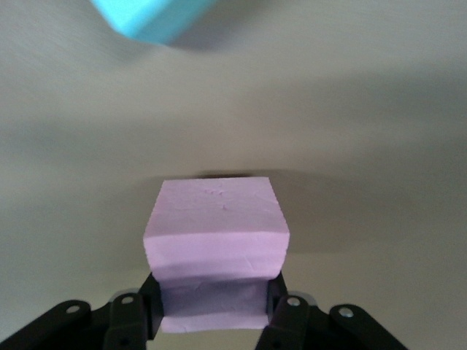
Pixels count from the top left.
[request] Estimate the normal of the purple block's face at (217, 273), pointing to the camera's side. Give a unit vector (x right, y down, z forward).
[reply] (0.04, 0.40, -0.92)
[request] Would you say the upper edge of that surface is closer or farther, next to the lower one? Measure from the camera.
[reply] Closer.
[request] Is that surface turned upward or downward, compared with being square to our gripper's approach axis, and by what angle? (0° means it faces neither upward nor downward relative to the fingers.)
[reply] 19° down.
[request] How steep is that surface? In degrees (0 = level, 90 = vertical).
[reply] 6°.
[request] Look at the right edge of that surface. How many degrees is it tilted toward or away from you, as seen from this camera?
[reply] 0°.
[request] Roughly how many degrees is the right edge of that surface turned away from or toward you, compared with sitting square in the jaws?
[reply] 3° away.
